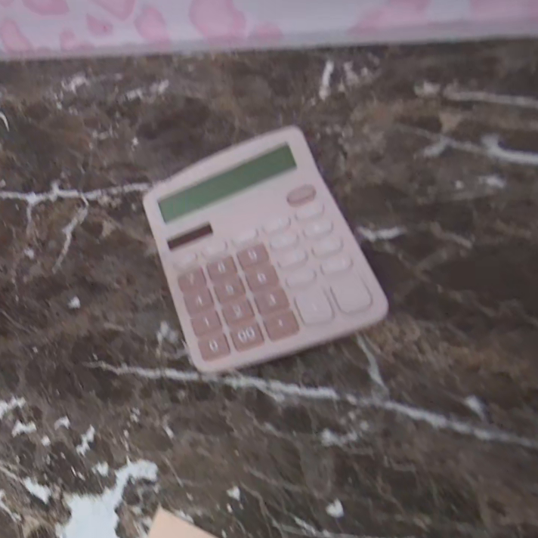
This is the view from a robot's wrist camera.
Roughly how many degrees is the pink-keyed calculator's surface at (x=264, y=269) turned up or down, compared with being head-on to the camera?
Up by 27°

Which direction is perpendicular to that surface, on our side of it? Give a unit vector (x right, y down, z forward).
x=-0.08, y=-0.45, z=-0.89

